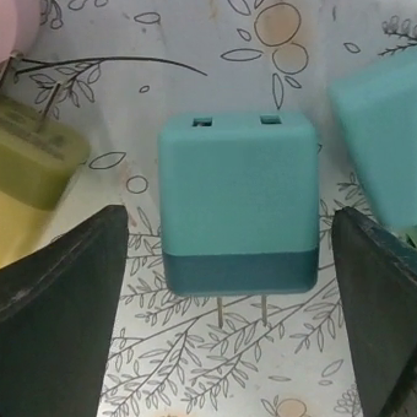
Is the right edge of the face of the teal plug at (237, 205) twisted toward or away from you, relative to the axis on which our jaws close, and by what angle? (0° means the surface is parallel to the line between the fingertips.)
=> 0 degrees
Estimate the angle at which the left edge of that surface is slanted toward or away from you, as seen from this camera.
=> 0 degrees
